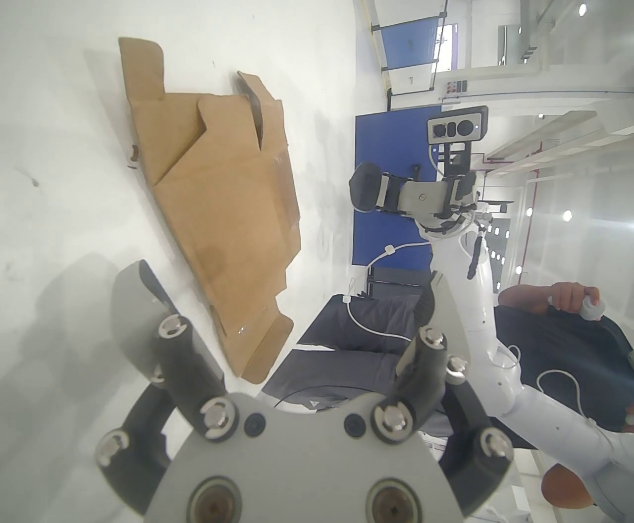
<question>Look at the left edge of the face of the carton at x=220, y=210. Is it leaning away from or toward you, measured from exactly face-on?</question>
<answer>Toward me</answer>
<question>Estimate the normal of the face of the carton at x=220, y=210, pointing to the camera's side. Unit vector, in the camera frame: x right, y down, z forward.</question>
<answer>x=0.90, y=0.14, z=-0.42</answer>
